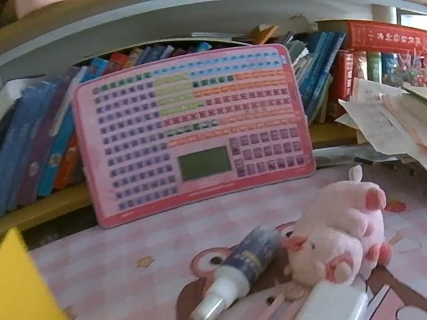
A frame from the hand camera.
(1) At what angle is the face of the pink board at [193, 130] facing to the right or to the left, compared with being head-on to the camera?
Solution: 4° to the right
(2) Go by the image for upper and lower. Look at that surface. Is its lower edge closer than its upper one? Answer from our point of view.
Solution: Yes
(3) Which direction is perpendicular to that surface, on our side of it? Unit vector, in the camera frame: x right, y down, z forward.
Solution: [0.13, -0.13, -0.98]
